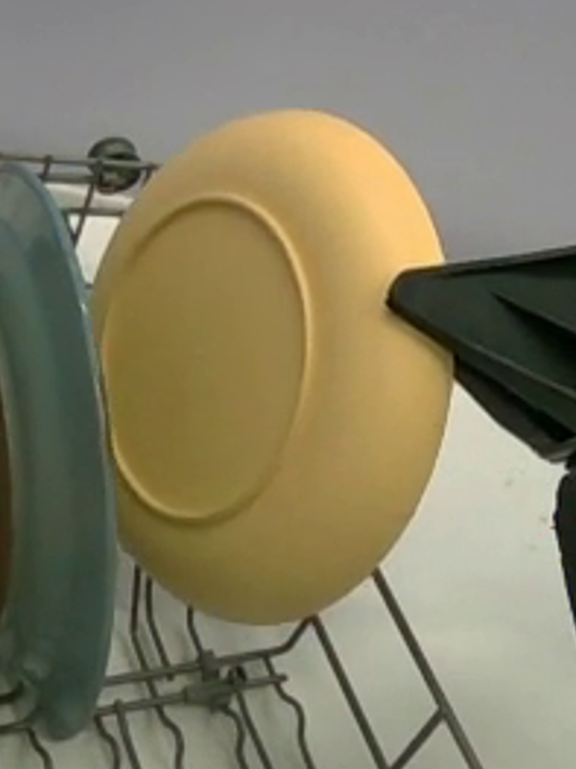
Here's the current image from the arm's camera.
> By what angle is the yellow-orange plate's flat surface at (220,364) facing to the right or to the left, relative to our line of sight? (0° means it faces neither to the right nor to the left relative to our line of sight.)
45° left
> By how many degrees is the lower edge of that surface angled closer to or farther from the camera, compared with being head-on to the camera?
8° closer
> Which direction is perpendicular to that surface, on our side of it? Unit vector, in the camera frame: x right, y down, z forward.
(-0.66, -0.08, -0.75)
